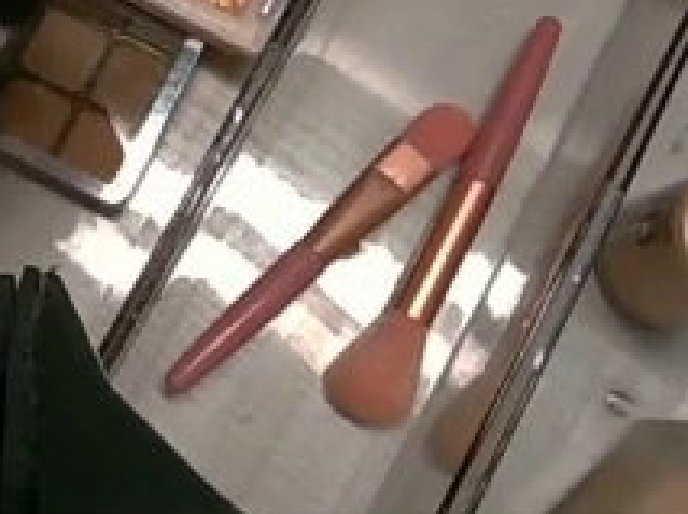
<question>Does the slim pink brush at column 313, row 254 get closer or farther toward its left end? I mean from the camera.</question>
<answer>Closer.</answer>
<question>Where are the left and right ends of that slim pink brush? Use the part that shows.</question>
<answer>column 166, row 392 and column 463, row 111</answer>
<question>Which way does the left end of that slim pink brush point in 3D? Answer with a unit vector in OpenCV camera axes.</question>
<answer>x=-0.71, y=0.68, z=-0.19</answer>
